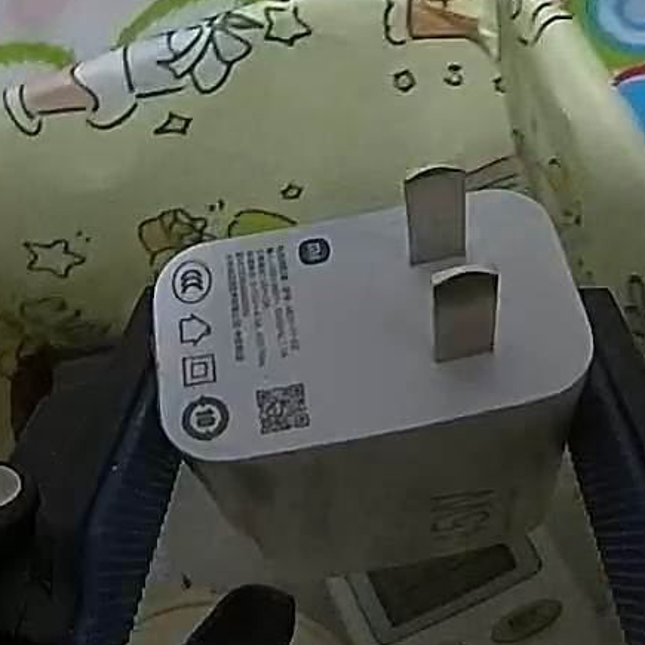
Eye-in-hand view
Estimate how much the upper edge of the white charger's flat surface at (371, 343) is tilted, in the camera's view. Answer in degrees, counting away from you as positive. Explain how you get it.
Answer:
Normal (right, down, forward): (-0.13, -0.43, -0.89)
Result: 24
